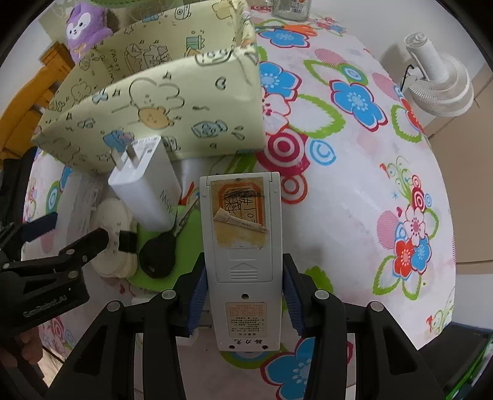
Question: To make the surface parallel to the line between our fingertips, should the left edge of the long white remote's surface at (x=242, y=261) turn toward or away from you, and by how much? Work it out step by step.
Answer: Normal (right, down, forward): (-0.07, 0.01, -1.00)
Line between the fingertips: (1.00, 0.00, 0.01)
Result: turn it 5 deg toward me

